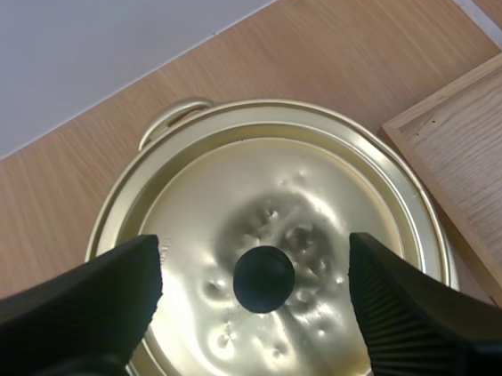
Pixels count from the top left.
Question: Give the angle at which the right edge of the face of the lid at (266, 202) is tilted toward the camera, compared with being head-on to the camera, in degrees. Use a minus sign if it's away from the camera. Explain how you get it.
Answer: Normal (right, down, forward): x=-0.16, y=-0.25, z=-0.95
Result: 7

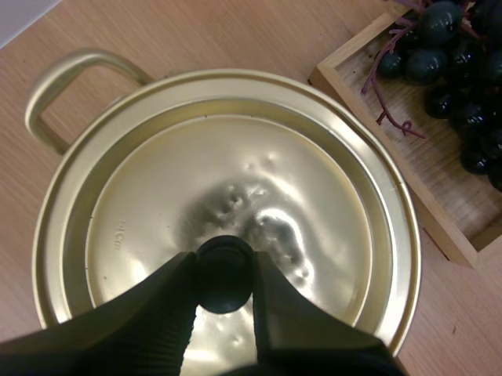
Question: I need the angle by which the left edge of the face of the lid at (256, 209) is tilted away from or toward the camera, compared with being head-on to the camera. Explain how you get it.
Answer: Normal (right, down, forward): x=-0.01, y=0.04, z=-1.00
Result: toward by 1 degree

